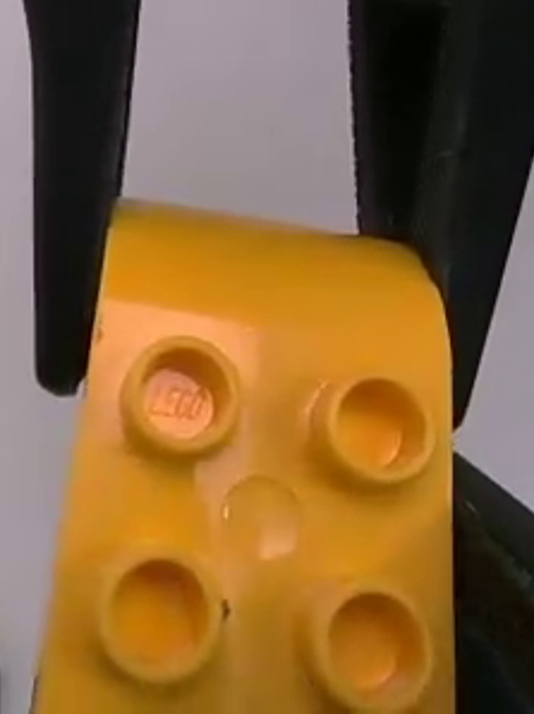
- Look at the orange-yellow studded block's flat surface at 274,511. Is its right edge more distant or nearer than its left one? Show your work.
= Normal (right, down, forward): [0.22, -0.20, -0.95]
Result: More distant.
